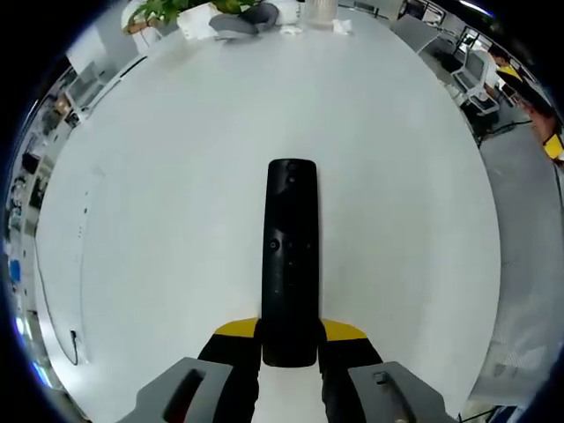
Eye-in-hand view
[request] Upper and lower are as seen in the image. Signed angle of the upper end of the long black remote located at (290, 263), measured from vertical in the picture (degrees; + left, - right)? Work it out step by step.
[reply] Ends: upper (288, 159); lower (292, 367)
Result: 1
